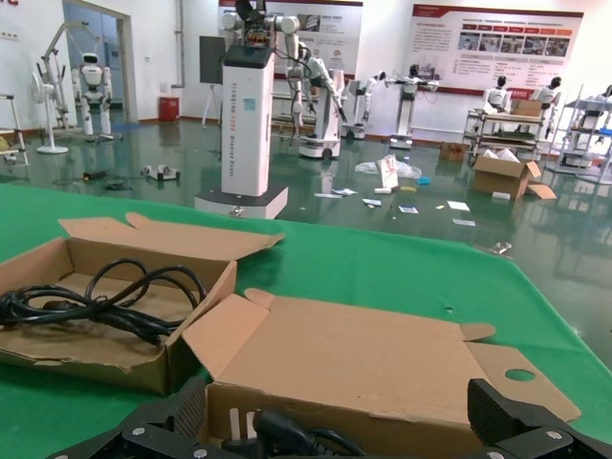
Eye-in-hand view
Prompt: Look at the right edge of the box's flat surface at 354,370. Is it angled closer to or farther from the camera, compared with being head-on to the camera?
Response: farther

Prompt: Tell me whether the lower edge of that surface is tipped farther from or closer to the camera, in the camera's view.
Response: closer

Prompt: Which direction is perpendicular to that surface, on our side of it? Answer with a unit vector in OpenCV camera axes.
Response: [0.10, -0.98, -0.15]

